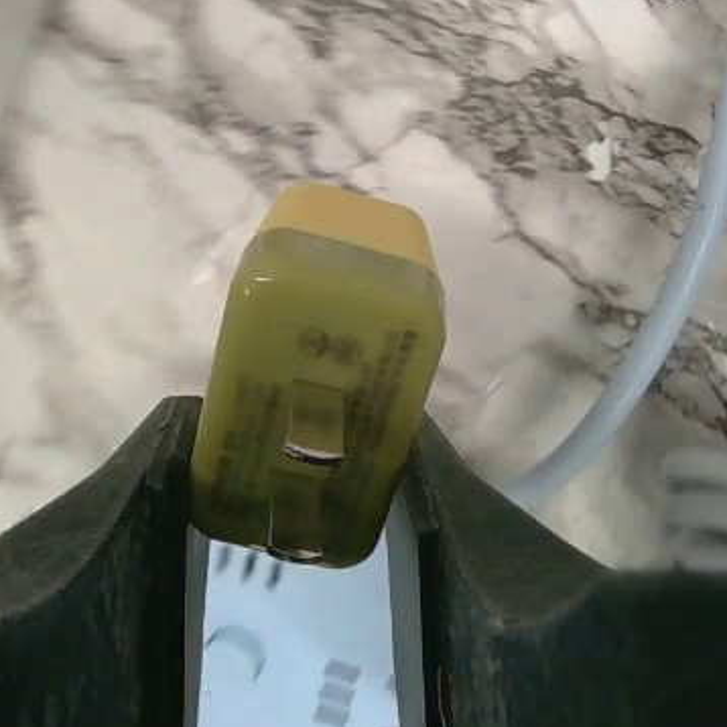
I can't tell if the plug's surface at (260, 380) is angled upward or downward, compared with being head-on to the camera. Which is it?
downward
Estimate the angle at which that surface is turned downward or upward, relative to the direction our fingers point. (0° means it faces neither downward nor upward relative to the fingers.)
upward by 28 degrees
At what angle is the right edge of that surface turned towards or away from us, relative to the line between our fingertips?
towards us by 1 degree
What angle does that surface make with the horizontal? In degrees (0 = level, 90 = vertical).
15 degrees
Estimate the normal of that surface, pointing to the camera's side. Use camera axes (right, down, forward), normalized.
(0.01, 0.43, -0.90)
